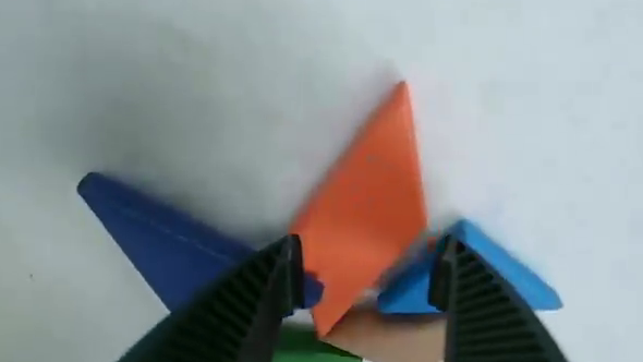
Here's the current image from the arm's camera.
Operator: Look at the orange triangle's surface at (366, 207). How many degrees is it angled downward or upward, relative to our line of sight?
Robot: 31° down.
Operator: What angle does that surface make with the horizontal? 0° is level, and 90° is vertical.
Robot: 2°.
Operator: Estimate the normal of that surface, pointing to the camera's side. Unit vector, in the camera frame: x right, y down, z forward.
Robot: [-0.07, 0.46, -0.88]
